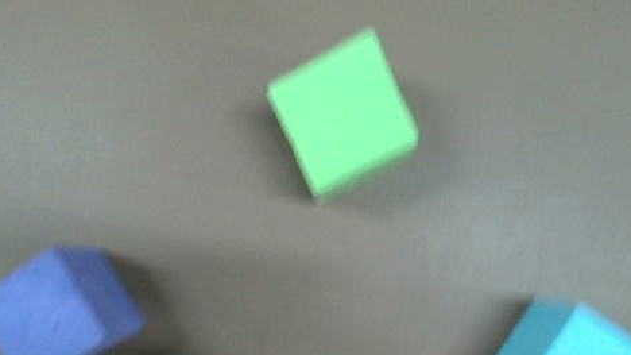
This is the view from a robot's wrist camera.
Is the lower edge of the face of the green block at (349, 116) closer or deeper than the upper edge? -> Closer
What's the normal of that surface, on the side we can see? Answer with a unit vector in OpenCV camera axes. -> (-0.07, -0.15, -0.99)
